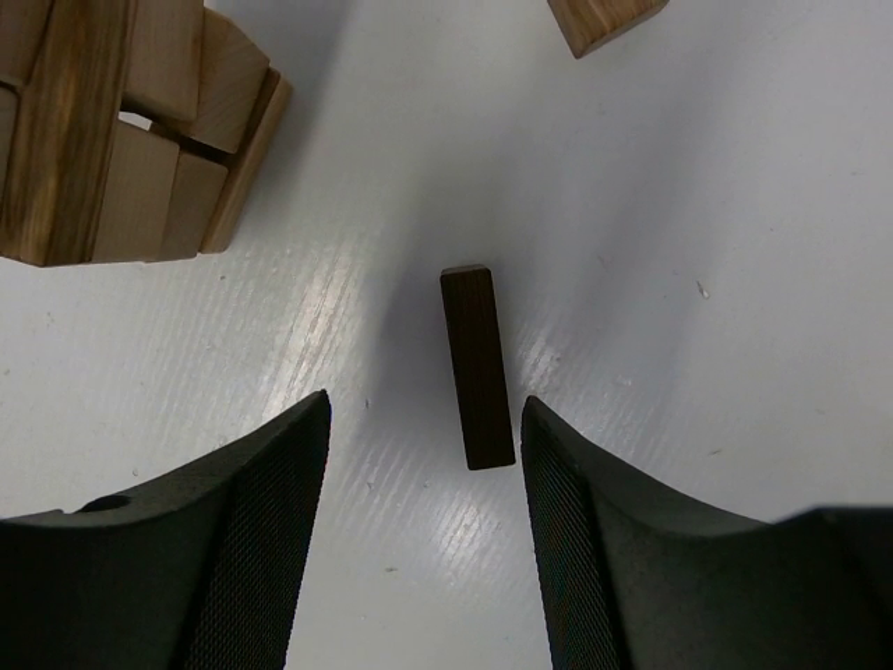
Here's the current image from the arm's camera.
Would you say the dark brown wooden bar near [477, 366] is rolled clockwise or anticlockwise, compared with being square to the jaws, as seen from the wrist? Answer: Anticlockwise.
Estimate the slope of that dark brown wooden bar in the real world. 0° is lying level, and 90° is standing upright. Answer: 0°.
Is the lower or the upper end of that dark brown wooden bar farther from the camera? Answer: The lower end.
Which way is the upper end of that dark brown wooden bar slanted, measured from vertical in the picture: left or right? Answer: Left.
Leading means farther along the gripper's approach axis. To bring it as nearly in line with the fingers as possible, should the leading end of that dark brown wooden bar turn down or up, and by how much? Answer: Turn it 49° down.
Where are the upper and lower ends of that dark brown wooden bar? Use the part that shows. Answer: [462, 266] and [492, 468]
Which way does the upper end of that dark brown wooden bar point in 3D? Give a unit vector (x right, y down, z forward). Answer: [-0.16, -0.97, -0.16]
